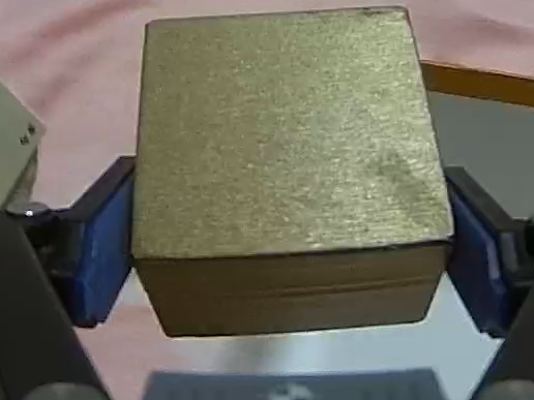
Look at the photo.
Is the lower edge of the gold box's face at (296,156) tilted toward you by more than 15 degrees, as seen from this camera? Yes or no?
Yes
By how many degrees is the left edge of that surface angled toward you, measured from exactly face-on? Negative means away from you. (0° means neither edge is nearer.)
-2
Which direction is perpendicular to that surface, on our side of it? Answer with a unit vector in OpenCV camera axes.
(-0.06, -0.45, -0.89)
